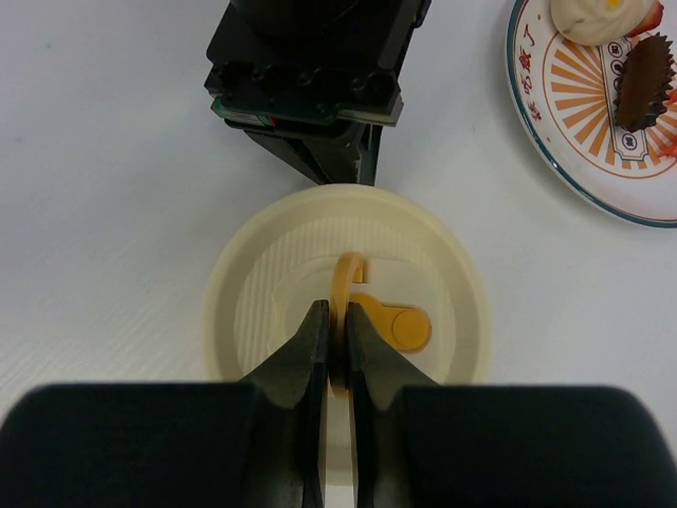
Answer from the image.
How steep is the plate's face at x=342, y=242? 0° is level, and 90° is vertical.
6 degrees
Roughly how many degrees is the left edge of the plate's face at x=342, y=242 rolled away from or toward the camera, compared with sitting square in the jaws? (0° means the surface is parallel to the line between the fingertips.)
7 degrees toward the camera
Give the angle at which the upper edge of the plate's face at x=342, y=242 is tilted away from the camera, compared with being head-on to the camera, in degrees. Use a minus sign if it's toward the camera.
9
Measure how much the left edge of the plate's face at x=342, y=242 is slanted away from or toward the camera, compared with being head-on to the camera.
7 degrees toward the camera
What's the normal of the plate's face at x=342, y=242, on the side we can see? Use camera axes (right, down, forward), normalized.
(0.11, -0.13, -0.99)
